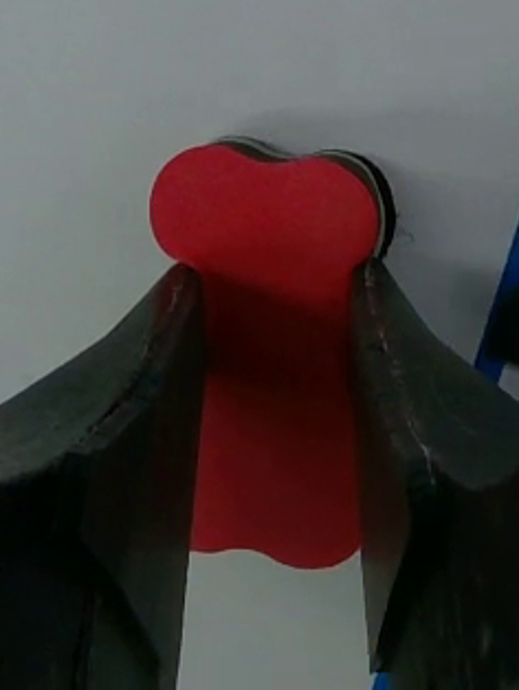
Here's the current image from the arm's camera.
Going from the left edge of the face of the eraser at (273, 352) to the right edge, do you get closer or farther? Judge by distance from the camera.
closer
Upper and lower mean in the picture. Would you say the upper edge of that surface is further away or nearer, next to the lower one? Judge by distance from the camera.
nearer
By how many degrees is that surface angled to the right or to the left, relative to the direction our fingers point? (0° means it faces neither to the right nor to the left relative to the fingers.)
to the left by 10°
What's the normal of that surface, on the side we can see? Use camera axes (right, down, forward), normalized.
(-0.19, 0.41, -0.89)
